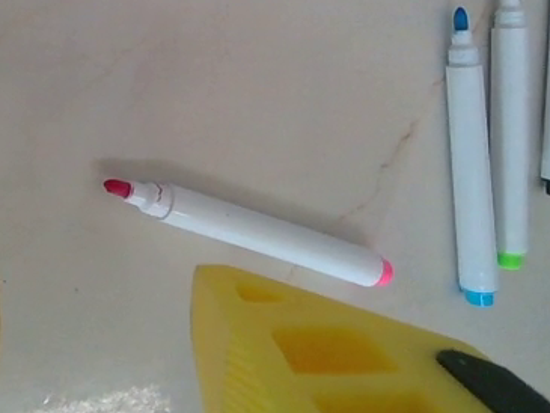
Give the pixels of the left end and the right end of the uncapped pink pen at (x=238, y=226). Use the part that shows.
(x=103, y=181) and (x=392, y=277)
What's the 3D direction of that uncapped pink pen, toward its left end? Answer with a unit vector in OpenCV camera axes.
(-0.74, -0.25, -0.63)
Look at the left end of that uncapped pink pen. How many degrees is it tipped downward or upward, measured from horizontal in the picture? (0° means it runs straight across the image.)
up by 18 deg
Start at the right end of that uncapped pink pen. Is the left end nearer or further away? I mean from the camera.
nearer
